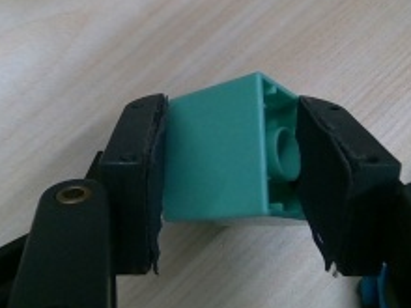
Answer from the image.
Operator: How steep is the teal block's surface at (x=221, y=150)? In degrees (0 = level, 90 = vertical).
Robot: 43°.
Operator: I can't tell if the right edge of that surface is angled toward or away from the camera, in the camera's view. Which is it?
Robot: Toward.
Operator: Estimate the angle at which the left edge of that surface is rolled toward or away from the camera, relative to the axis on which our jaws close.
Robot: 36° away.
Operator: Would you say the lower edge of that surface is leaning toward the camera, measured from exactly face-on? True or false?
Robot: True.
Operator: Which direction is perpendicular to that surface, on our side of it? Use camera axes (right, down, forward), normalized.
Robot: [-0.57, -0.21, -0.79]
